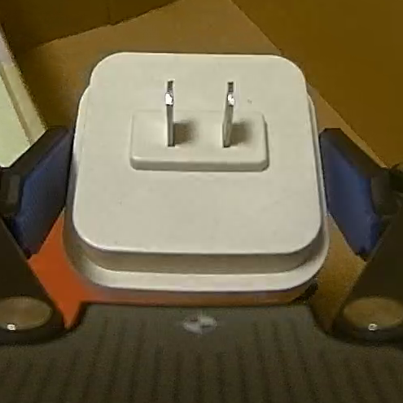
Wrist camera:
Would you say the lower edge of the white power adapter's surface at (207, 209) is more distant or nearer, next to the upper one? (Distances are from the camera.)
nearer
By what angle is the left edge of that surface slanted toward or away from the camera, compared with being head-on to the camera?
toward the camera by 1 degree
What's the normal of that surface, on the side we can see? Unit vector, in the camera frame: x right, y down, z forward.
[0.01, -0.50, -0.86]
